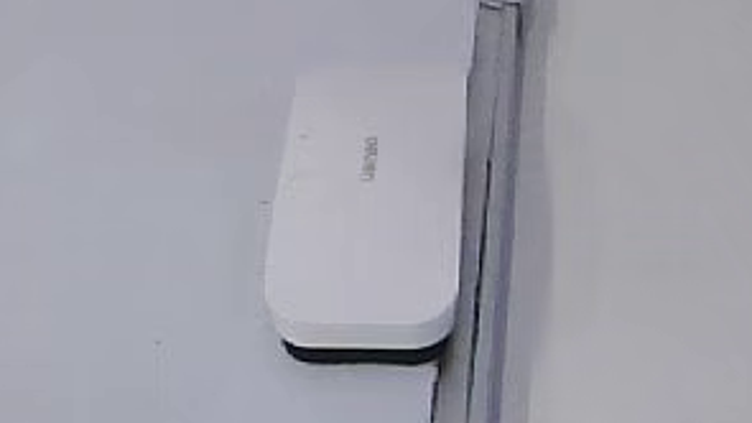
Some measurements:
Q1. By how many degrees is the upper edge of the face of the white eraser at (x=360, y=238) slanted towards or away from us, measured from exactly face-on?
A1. 45 degrees away

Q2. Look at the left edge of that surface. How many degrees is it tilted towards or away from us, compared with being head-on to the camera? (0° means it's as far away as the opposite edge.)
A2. 5 degrees away

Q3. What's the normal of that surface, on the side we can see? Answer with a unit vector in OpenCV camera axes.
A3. [-0.05, -0.71, -0.70]

